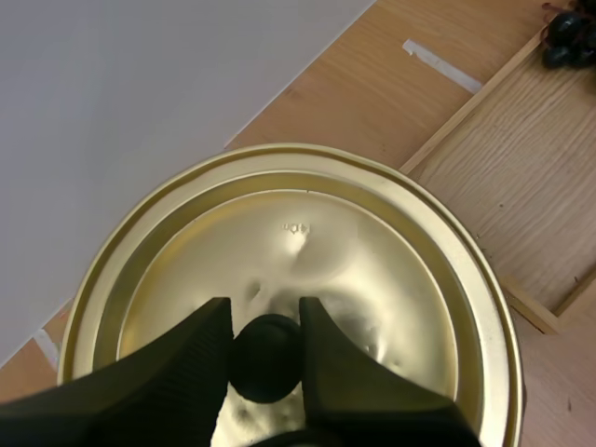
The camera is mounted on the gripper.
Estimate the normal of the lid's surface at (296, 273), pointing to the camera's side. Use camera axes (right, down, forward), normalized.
[-0.14, -0.18, -0.97]
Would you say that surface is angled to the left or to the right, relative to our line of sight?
Left.
